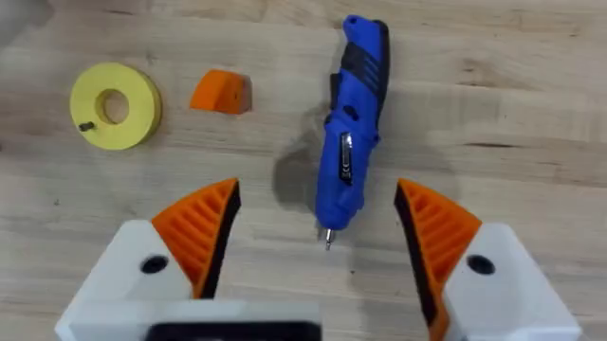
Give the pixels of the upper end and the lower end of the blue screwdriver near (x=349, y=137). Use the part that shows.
(x=374, y=18) and (x=325, y=249)
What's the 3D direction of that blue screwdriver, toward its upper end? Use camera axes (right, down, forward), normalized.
(0.20, -0.98, -0.08)
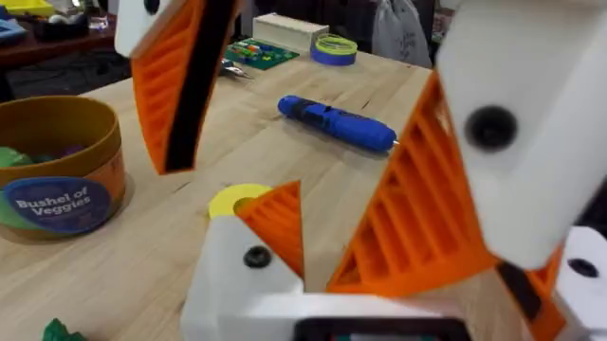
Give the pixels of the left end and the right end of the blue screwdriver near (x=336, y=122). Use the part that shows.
(x=279, y=101) and (x=393, y=143)
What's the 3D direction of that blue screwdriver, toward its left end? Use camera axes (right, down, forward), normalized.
(-0.83, -0.38, 0.42)
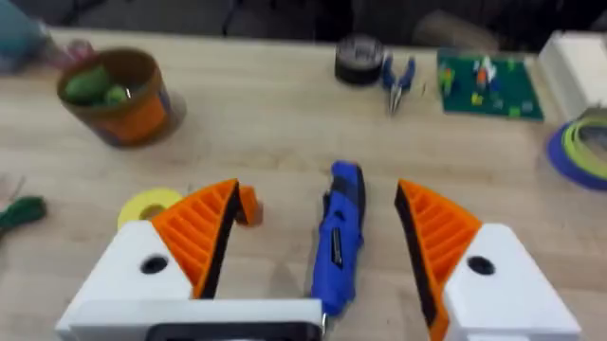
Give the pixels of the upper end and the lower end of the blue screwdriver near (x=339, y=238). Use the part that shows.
(x=349, y=161) and (x=327, y=322)
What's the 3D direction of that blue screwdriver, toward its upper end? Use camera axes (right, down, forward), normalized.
(0.18, -0.79, 0.58)
